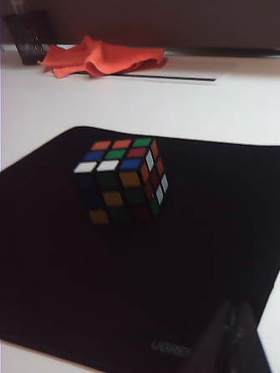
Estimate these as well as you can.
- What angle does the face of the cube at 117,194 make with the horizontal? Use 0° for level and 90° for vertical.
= 90°
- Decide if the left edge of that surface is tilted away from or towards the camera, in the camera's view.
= Away
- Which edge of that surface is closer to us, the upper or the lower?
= Upper
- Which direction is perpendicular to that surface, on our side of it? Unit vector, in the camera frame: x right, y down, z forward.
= x=-0.24, y=0.58, z=-0.78
